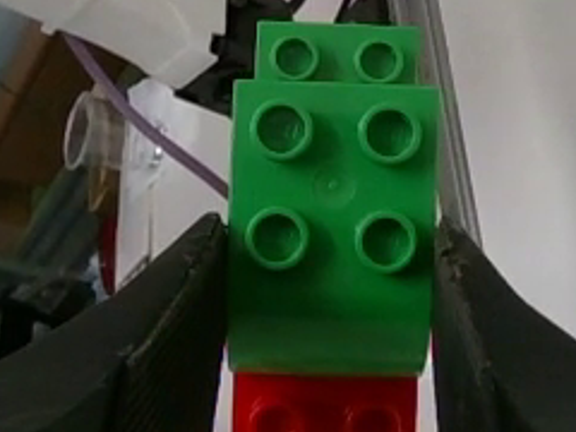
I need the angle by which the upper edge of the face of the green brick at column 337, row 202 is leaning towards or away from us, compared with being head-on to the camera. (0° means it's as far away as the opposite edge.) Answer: away by 1°
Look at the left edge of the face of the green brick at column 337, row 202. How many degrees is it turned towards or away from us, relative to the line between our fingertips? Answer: towards by 4°
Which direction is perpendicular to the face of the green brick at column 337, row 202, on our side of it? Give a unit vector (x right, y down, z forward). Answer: [-0.02, 0.00, -1.00]
